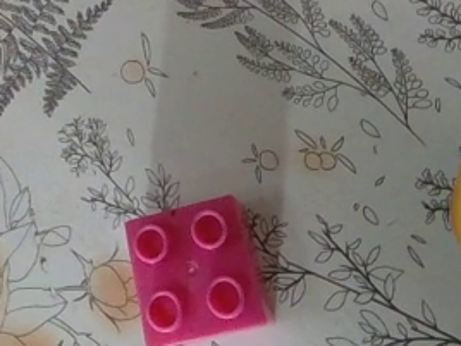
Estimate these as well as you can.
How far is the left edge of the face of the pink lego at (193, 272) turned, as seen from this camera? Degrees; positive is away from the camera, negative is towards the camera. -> 11
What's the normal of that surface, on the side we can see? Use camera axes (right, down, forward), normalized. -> (-0.14, -0.18, -0.97)
